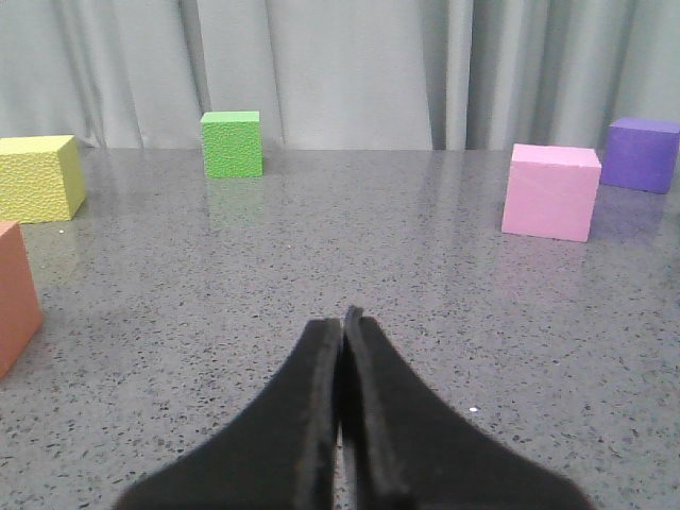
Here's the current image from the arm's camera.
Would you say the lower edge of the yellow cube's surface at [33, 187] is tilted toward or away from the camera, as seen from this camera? away
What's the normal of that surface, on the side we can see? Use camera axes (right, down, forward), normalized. (0.27, 0.43, -0.86)
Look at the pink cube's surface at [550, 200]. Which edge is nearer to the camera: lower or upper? upper
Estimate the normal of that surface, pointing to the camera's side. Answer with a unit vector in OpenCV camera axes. (-0.34, 0.41, -0.85)
